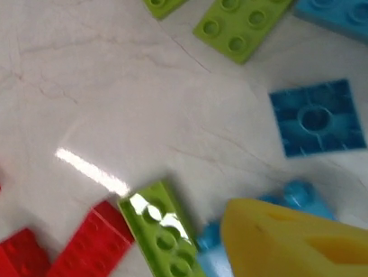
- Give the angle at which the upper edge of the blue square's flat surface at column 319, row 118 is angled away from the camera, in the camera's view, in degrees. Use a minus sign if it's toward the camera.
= -5
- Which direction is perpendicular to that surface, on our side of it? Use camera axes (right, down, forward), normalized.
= [-0.19, 0.14, -0.97]
